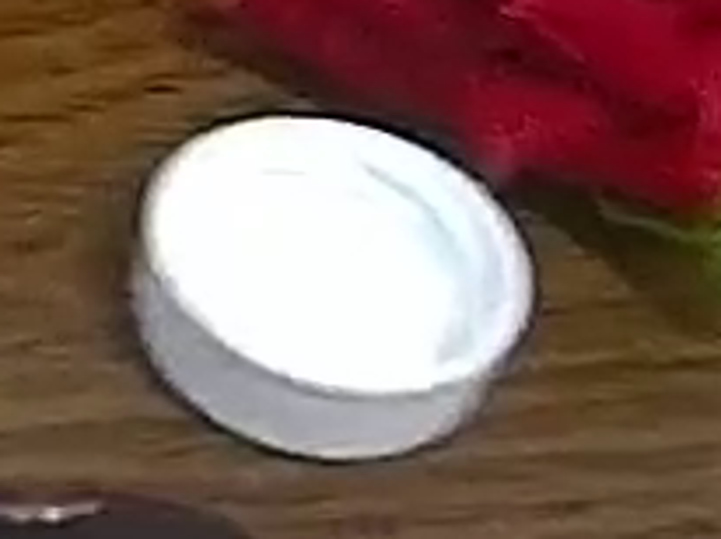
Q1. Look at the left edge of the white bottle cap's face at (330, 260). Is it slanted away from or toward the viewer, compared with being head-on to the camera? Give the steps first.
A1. Normal (right, down, forward): (0.32, -0.66, -0.68)
Result: Toward

